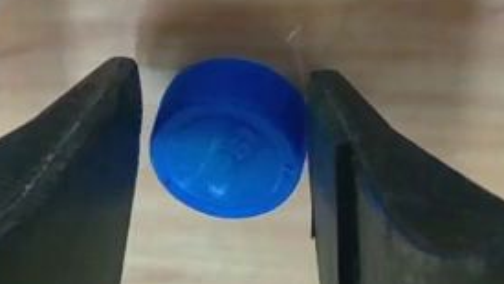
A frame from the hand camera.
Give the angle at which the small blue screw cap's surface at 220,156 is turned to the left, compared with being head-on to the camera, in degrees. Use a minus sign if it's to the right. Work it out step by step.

Normal (right, down, forward): (-0.12, 0.55, -0.83)
Result: 11

